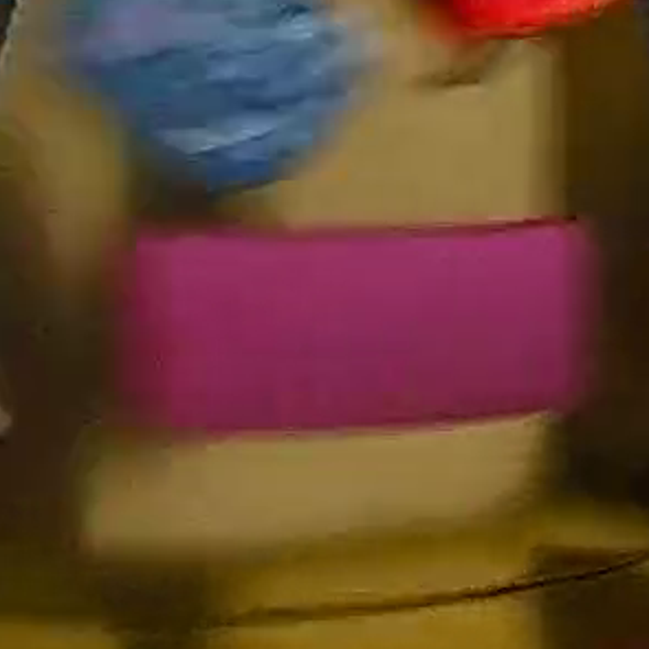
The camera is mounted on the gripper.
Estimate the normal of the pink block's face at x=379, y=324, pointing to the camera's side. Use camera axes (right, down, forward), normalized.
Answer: (0.27, 0.13, -0.96)
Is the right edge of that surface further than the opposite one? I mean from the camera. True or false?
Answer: true
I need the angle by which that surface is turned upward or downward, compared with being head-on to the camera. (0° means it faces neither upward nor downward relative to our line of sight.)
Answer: downward by 8 degrees
